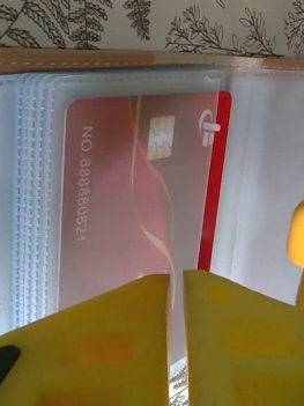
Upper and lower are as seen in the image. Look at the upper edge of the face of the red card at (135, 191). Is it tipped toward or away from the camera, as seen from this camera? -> Toward the camera.
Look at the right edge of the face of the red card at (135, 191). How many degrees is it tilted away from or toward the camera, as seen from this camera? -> 42 degrees away from the camera.
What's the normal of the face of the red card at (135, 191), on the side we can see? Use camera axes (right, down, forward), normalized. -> x=0.66, y=0.34, z=-0.67
